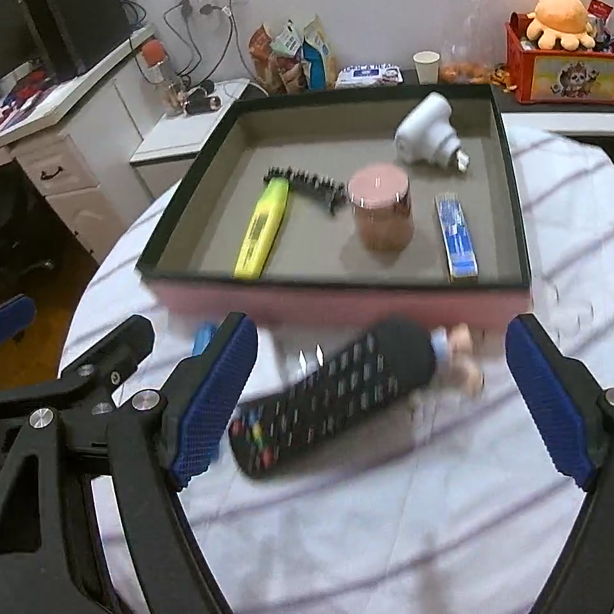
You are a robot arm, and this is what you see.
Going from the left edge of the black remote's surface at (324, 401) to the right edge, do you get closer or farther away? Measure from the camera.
closer
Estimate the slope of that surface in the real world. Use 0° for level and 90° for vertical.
25°
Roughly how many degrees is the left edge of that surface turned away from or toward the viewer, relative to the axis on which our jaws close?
away from the viewer by 28°
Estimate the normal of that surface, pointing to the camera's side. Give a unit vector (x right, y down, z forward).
[-0.60, -0.24, -0.76]
